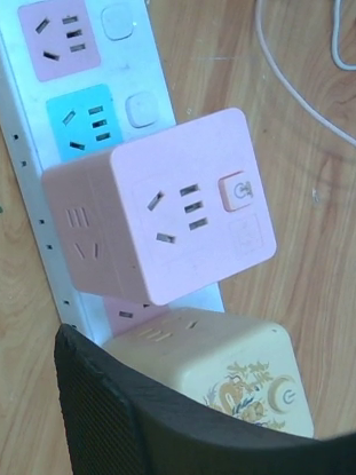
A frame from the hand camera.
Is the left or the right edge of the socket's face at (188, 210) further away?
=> The right edge.
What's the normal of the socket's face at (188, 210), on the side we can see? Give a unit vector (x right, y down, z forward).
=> x=0.61, y=0.00, z=-0.79
